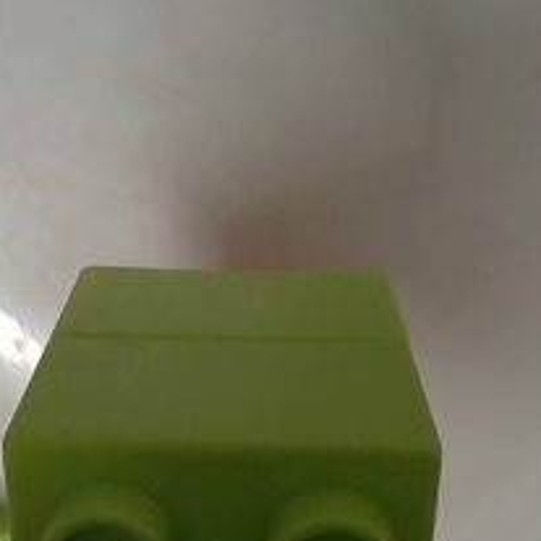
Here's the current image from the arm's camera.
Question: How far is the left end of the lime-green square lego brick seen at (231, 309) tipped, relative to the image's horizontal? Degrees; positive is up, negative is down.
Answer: 2

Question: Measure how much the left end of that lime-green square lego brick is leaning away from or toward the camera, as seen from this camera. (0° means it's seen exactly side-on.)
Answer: toward the camera by 1°

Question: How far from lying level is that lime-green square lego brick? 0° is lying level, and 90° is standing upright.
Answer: 2°

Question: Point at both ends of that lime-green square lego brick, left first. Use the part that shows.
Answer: (56, 303) and (407, 315)

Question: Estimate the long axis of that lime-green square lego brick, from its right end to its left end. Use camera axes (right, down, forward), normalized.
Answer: x=-1.00, y=-0.03, z=-0.05

